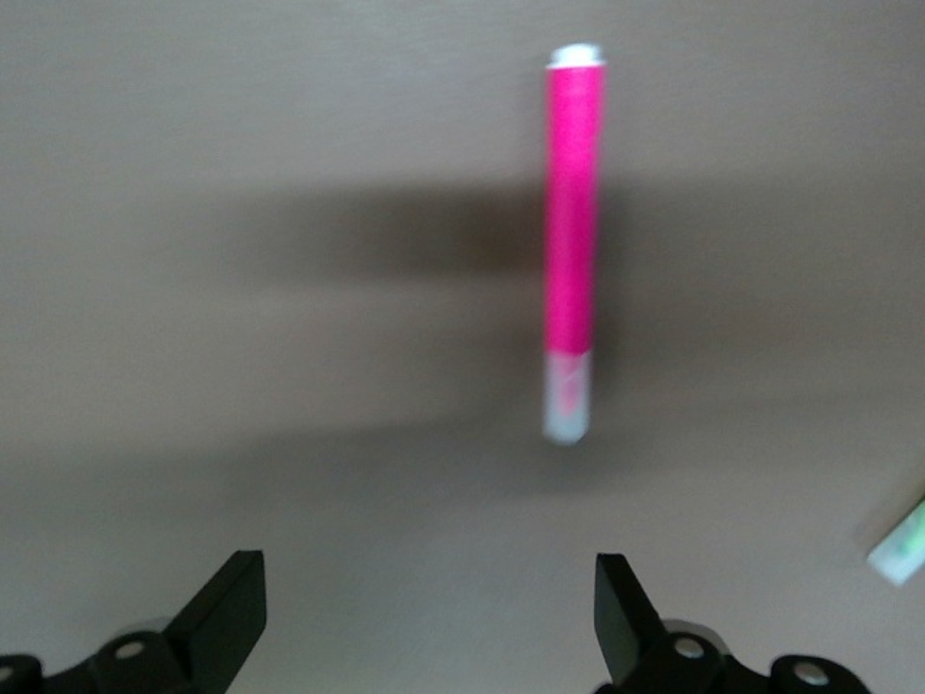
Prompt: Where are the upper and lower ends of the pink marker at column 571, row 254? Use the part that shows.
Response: column 574, row 44 and column 568, row 443

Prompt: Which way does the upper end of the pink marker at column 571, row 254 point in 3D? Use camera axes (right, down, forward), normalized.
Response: (-0.07, -0.90, -0.44)

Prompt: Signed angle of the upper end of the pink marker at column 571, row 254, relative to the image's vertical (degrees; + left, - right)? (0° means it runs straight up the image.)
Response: -1

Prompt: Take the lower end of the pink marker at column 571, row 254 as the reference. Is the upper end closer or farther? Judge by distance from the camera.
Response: Closer.

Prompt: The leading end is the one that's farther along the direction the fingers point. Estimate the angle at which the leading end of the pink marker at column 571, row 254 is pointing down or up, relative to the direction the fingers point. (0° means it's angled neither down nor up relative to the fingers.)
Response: 68 deg down.

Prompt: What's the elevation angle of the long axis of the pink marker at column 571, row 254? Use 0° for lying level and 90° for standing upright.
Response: 2 deg.

